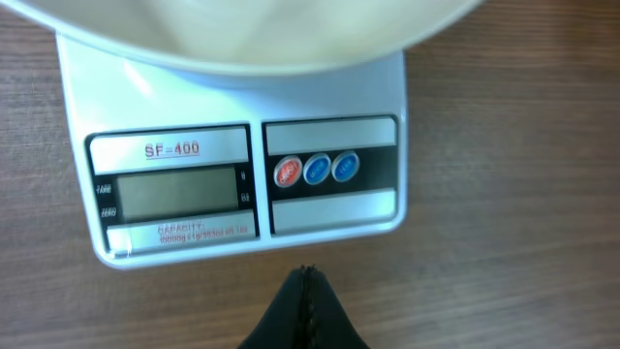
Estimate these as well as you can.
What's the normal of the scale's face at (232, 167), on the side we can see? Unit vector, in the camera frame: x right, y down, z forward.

(0.21, 0.17, -0.96)

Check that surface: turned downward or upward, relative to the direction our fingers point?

Upward.

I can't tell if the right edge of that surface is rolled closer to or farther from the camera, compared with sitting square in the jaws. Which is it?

Farther from the camera.

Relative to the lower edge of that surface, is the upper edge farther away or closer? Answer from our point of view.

Closer.

